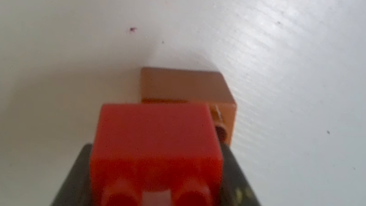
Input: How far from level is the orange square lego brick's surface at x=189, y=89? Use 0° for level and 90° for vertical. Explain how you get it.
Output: Normal (right, down, forward): x=0.11, y=-0.80, z=-0.59
Up: x=0.12, y=0.57, z=-0.82
Result: 88 degrees
